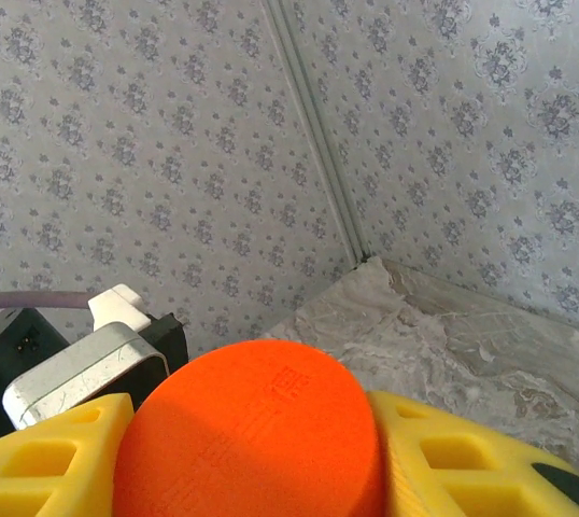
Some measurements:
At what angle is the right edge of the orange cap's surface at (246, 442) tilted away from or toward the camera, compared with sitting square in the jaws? 5° toward
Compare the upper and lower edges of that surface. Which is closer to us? Lower
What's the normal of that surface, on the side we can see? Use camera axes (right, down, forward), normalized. [-0.05, -0.82, -0.57]
